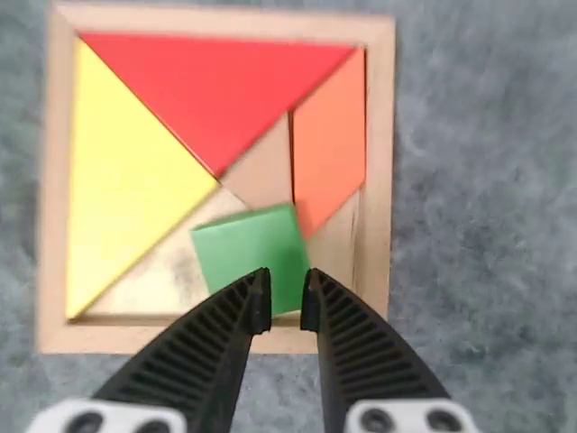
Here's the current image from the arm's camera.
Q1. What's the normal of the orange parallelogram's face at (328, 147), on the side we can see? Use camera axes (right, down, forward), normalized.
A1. (-0.01, 0.01, -1.00)

